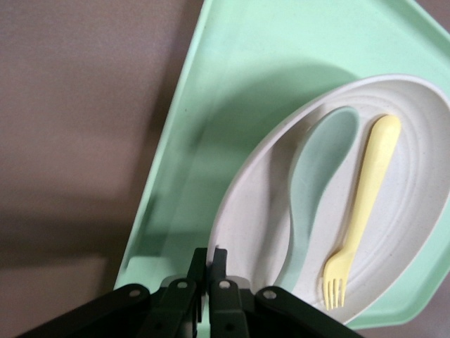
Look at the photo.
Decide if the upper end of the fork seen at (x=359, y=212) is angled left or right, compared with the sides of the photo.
right
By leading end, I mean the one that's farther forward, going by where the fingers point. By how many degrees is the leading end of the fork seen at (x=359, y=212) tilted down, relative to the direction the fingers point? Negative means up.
75
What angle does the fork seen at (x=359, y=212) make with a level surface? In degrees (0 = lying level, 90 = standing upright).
2 deg
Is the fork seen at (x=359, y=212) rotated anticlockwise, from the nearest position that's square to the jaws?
no
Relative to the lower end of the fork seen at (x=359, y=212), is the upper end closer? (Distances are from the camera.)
yes
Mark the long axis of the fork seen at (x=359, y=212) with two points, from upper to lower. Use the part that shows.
(x=393, y=115) and (x=325, y=308)
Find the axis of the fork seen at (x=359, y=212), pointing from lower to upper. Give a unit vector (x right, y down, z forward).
x=0.14, y=-0.93, z=-0.34
